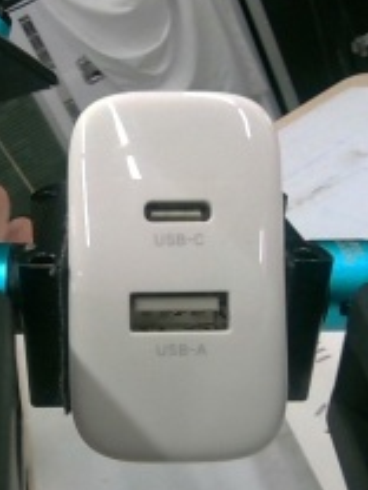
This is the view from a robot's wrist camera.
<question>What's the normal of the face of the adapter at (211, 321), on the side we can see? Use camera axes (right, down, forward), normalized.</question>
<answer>[0.15, -0.05, -0.99]</answer>
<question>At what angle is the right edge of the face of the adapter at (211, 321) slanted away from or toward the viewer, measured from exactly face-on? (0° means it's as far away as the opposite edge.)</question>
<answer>12° away.</answer>
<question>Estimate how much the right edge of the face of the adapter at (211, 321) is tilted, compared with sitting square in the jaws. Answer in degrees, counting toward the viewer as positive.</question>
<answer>0</answer>
